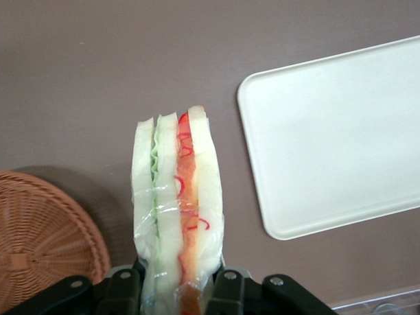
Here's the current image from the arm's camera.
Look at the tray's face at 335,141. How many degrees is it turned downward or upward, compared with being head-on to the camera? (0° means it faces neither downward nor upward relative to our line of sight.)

2° downward.

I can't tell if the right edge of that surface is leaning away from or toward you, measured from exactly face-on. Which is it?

Away from me.

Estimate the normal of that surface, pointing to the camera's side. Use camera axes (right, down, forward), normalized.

[0.08, 0.08, -0.99]

